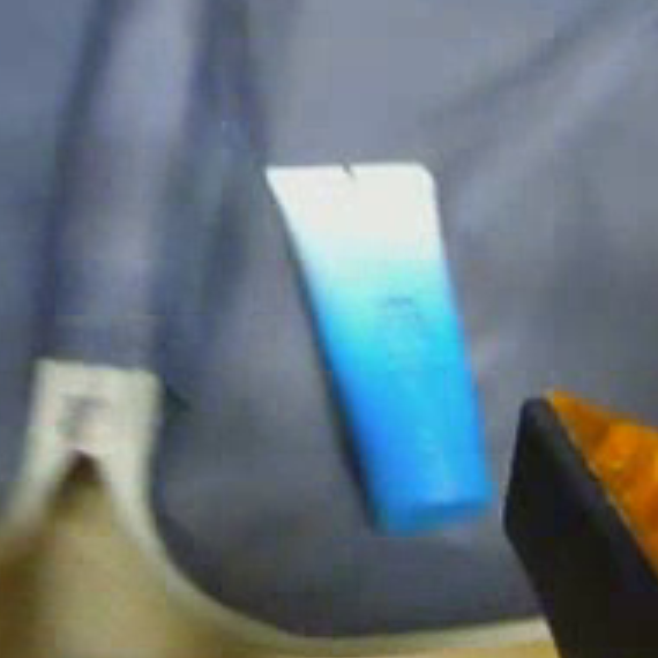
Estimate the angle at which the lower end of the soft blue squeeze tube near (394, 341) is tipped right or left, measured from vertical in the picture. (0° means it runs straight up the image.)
right by 12 degrees
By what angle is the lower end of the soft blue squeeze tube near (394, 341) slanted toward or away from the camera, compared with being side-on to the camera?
toward by 20 degrees
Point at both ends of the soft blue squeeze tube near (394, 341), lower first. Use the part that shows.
(434, 528) and (352, 153)
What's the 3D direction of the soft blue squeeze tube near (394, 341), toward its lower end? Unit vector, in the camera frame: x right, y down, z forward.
(0.15, 0.93, -0.35)
